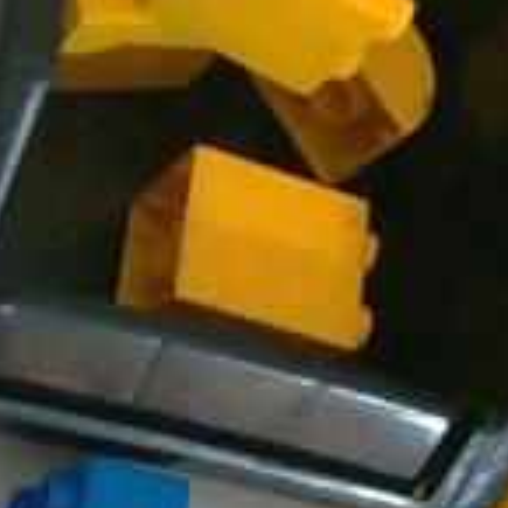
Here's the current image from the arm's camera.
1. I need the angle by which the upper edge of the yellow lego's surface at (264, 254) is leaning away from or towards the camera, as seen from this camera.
20° away
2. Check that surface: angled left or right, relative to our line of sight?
right
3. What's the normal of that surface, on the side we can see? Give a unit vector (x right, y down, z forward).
(0.47, -0.31, -0.83)
